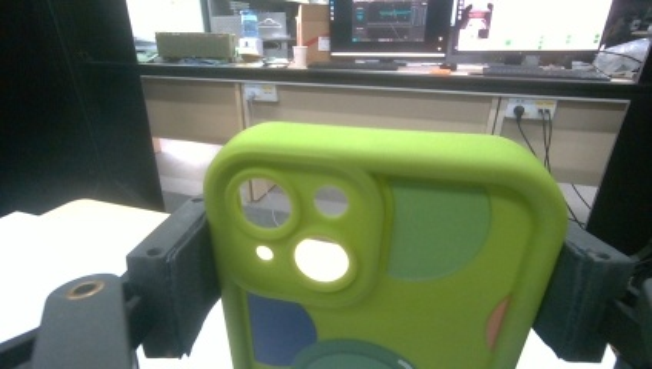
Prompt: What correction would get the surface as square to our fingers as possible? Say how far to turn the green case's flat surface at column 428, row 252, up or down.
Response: Turn it up by 3 deg

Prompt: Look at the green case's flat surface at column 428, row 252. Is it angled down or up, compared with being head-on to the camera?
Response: Down

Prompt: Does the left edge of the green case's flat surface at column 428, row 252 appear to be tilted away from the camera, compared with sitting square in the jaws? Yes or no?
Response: Yes

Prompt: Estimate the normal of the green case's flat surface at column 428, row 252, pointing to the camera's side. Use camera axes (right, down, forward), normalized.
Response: x=-0.15, y=0.33, z=-0.93

